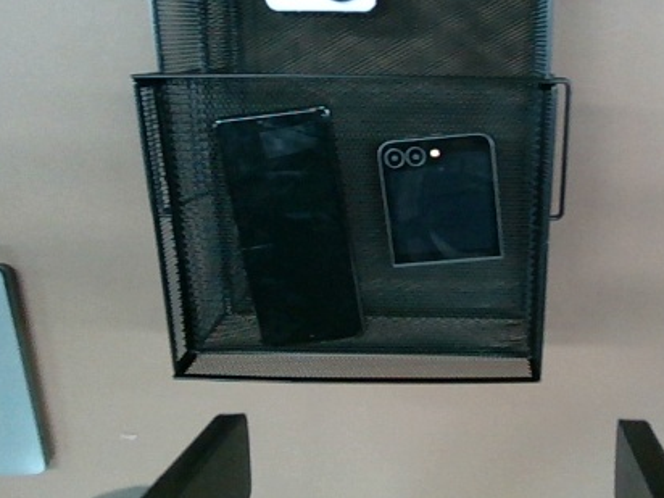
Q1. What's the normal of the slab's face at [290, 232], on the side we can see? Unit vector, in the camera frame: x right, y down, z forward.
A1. x=-0.17, y=0.34, z=-0.92

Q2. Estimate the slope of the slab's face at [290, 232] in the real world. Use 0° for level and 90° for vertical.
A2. 2 deg

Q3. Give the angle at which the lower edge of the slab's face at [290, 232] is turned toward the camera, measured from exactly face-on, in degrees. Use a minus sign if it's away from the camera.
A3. -19

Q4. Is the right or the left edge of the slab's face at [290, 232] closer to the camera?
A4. the right edge

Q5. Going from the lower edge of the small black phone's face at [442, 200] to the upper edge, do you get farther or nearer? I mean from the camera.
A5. nearer

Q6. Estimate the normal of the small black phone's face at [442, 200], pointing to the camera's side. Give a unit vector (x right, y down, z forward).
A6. x=-0.22, y=0.33, z=-0.92

